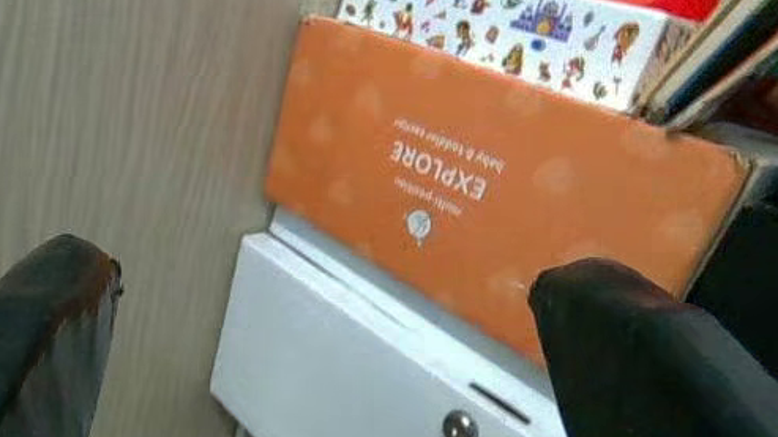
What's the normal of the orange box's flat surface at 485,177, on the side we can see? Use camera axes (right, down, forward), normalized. x=-0.56, y=0.13, z=-0.82
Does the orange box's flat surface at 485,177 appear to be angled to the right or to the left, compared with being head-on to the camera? to the left
